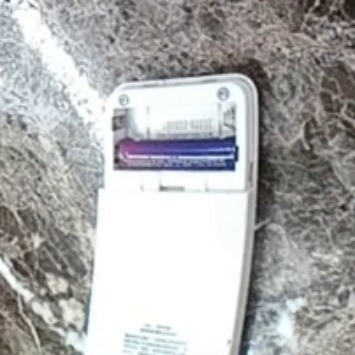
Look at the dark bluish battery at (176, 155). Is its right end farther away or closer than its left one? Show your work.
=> Ends: right (236, 152); left (116, 155)
Axis, left to right (right, down, forward): (0.94, 0.03, -0.33)
Result: closer
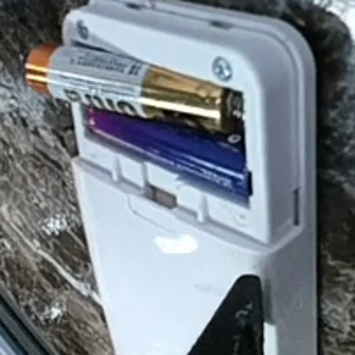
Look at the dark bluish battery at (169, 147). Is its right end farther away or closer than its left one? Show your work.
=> Ends: right (256, 177); left (83, 115)
Axis, left to right (right, down, forward): (0.74, 0.27, -0.61)
Result: closer
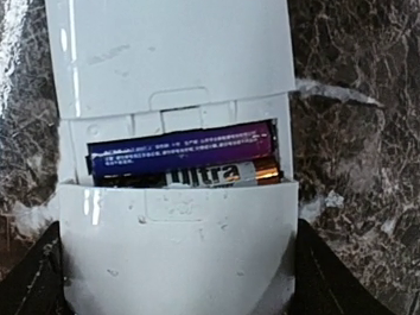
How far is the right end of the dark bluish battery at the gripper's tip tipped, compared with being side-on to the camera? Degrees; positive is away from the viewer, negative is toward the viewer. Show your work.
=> Ends: right (272, 136); left (89, 163)
Axis, left to right (right, down, forward): (0.98, -0.16, 0.10)
Result: 2
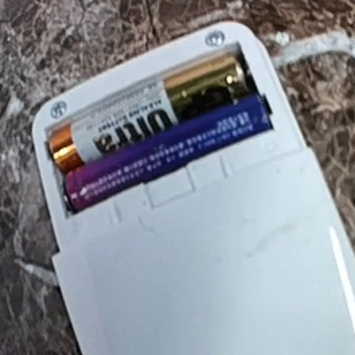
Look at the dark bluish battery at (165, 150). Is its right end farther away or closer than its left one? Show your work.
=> Ends: right (268, 110); left (65, 197)
Axis, left to right (right, down, forward): (0.91, -0.37, -0.18)
Result: closer
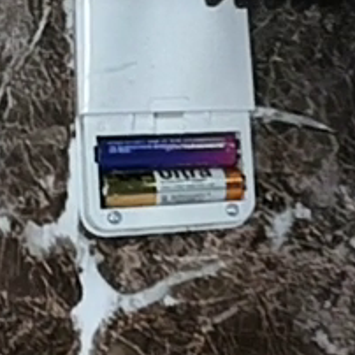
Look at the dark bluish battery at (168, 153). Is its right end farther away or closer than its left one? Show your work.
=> Ends: right (239, 151); left (97, 155)
Axis, left to right (right, down, forward): (0.97, -0.04, 0.24)
Result: farther away
